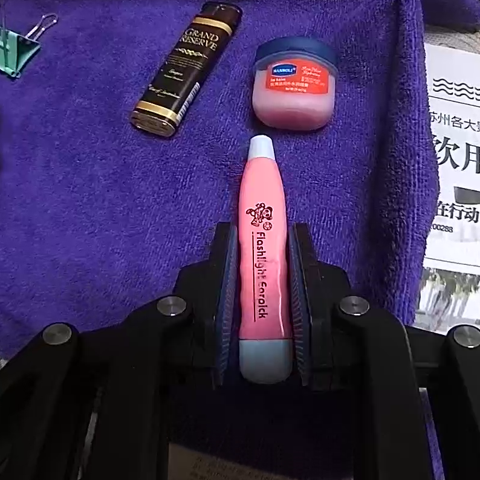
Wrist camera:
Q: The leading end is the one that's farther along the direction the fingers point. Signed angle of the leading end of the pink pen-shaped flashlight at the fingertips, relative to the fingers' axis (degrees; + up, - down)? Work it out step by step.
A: Ends: upper (261, 135); lower (266, 383)
Axis, lower to upper (right, down, forward): (0.02, -0.91, 0.42)
Fingers: (0.05, -0.50, 0.86)
Result: 35
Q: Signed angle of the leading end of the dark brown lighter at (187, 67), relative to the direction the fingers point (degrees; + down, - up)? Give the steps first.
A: Ends: upper (229, 1); lower (147, 136)
Axis, lower to upper (right, down, forward): (0.36, -0.91, 0.19)
Fingers: (0.05, -0.50, 0.86)
Result: -47
